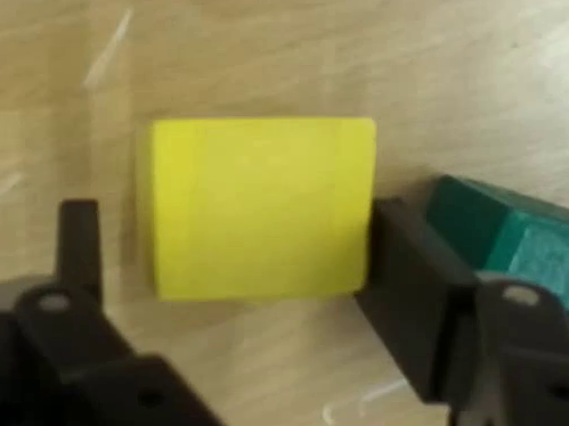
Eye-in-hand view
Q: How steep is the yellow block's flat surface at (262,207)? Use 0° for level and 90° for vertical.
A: 3 degrees
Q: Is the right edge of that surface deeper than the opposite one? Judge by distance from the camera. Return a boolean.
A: true
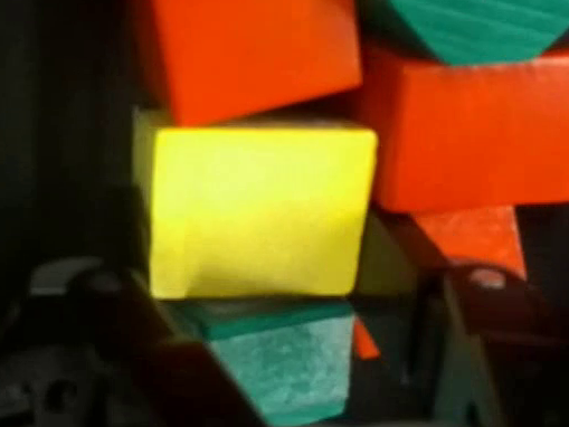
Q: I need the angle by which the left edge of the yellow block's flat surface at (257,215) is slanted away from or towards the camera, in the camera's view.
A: 18 degrees towards
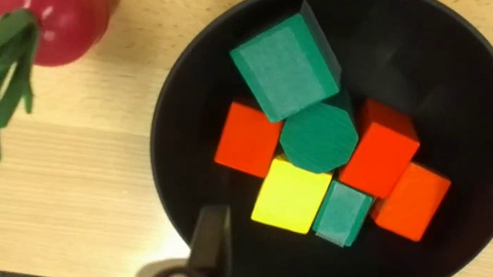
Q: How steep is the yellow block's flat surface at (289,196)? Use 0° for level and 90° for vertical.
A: 6 degrees
